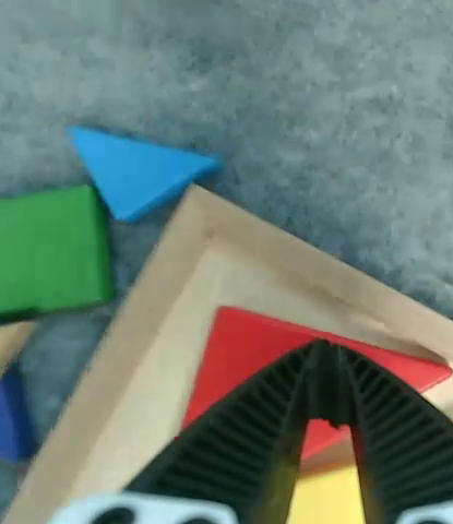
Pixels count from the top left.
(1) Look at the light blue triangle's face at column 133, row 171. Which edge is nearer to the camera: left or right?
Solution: right
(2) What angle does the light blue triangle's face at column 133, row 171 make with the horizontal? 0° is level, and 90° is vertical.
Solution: 2°
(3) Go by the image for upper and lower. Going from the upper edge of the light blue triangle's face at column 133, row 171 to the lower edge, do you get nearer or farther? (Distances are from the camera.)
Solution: nearer
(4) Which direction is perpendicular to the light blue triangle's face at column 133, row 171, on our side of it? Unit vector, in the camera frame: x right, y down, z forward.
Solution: x=-0.28, y=-0.11, z=-0.95
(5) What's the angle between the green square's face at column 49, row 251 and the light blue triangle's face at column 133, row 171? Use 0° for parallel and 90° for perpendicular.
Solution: 2°
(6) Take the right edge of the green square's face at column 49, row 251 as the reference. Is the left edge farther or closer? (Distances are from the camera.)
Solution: farther
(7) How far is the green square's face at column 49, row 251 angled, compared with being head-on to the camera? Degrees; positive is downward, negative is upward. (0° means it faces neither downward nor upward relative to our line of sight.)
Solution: -6
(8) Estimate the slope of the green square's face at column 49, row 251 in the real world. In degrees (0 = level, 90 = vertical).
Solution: 3°
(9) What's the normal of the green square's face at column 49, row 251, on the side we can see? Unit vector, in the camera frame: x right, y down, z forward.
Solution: x=-0.27, y=-0.08, z=-0.96
